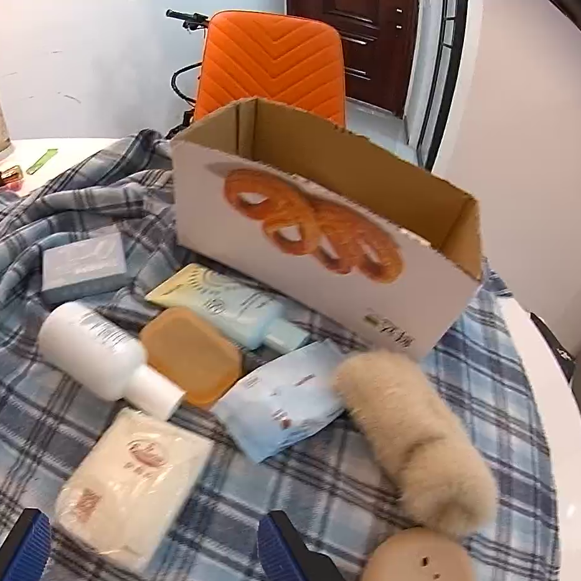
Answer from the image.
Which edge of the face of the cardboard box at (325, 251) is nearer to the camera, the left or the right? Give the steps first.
Normal (right, down, forward): [-0.41, 0.58, -0.70]
Result: the right edge
